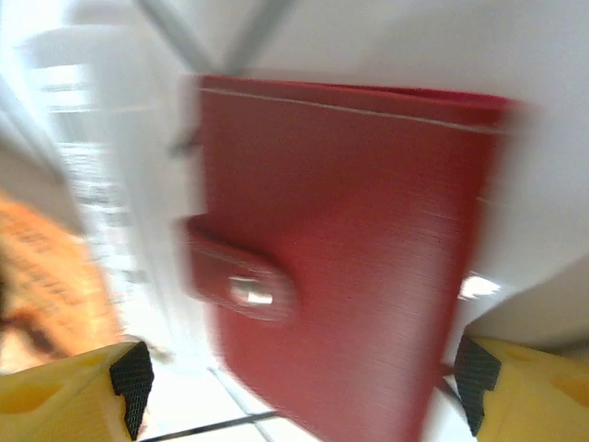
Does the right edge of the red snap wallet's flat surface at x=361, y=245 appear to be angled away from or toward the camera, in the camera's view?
toward
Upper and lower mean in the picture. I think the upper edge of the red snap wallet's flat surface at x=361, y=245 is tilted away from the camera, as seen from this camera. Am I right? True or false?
false
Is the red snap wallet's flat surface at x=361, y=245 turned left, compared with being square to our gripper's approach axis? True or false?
true
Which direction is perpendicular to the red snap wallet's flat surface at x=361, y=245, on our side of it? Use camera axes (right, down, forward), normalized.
(-0.53, 0.38, -0.76)
